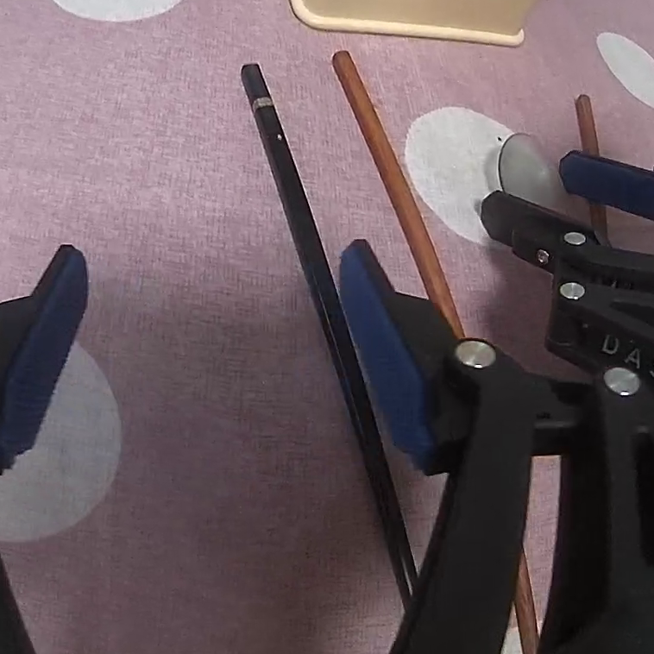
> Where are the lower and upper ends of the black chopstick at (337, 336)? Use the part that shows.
(413, 603) and (247, 64)
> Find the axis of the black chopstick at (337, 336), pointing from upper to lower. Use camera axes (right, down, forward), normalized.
(0.29, 0.93, -0.22)
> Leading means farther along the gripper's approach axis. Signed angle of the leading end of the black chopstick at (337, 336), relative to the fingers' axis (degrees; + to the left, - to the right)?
14
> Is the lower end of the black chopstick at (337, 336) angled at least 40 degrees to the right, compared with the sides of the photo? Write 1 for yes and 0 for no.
0
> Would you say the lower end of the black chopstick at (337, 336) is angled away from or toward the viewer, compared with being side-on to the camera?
toward the viewer
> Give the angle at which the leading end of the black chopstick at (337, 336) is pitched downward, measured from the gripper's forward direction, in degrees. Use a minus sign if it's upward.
-36
